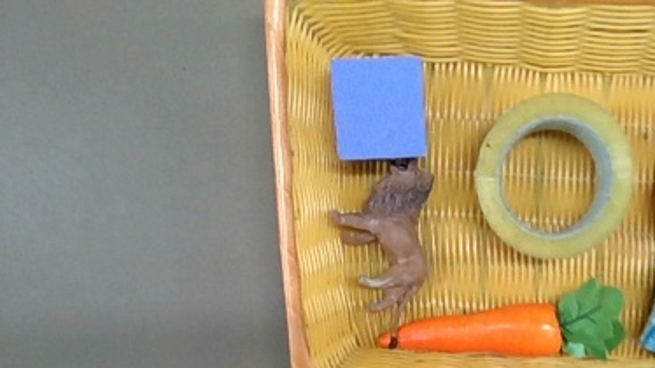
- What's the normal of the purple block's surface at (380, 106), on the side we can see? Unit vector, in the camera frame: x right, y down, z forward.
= [-0.17, 0.00, -0.99]
